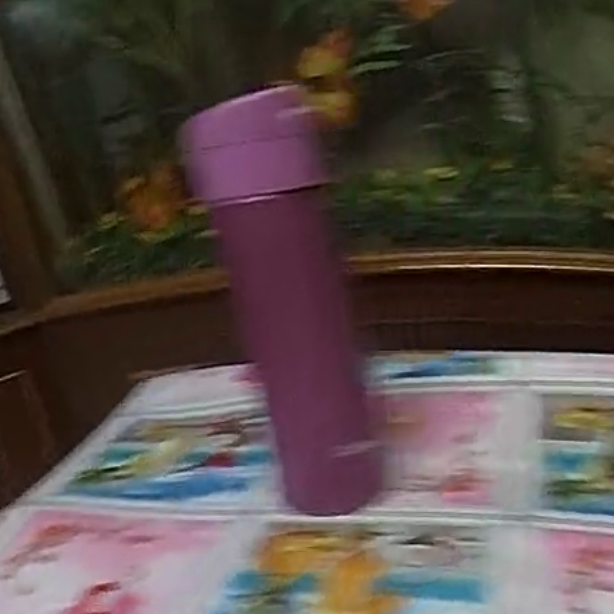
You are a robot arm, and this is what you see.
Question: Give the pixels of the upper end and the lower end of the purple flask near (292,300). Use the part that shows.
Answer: (228,95) and (340,513)

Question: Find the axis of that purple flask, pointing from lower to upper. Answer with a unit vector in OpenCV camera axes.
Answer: x=-0.20, y=-0.95, z=-0.24

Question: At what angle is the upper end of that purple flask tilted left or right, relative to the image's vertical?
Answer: left by 15°

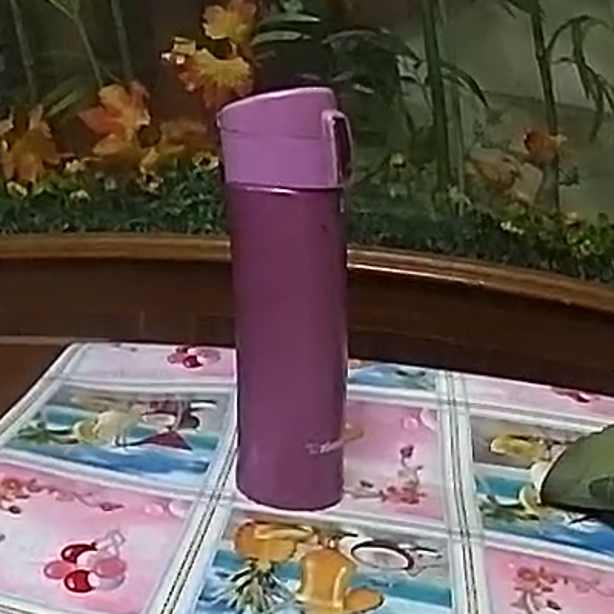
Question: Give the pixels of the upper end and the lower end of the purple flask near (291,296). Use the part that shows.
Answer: (272,82) and (290,511)

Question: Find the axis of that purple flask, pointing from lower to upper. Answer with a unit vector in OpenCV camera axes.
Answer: x=0.02, y=-0.97, z=-0.23

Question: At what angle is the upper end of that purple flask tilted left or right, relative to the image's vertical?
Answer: left by 2°

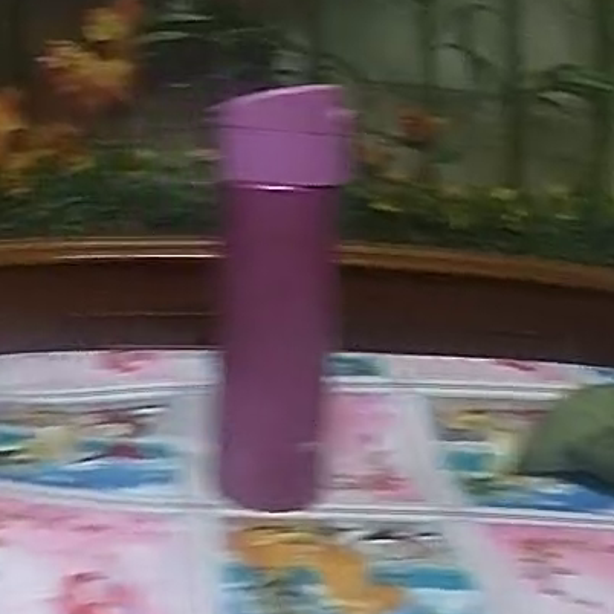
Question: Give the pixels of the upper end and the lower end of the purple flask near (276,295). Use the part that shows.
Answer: (280,82) and (264,510)

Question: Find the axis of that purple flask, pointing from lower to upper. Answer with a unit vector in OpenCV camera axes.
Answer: x=0.07, y=-0.97, z=-0.25

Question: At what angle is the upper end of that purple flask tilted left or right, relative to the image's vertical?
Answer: right by 2°

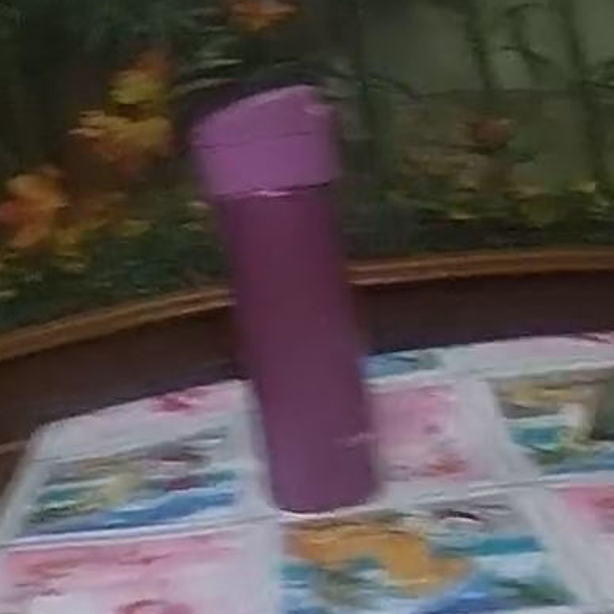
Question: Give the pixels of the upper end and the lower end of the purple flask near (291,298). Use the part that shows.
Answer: (247,92) and (329,509)

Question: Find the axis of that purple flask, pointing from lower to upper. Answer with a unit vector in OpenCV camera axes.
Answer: x=-0.16, y=-0.97, z=-0.20

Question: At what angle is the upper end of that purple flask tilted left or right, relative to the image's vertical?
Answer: left by 11°

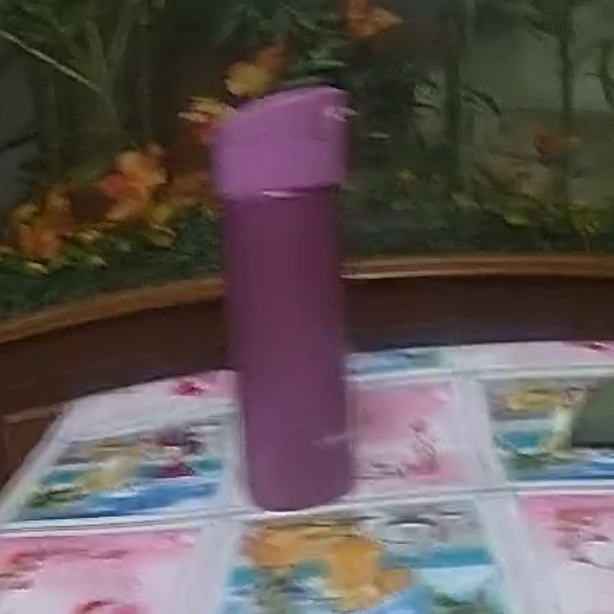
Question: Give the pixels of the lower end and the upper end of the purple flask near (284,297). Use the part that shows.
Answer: (303,509) and (275,90)

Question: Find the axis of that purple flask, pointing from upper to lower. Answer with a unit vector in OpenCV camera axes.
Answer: x=0.08, y=0.97, z=0.23

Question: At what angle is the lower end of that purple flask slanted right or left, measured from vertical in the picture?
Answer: right by 4°

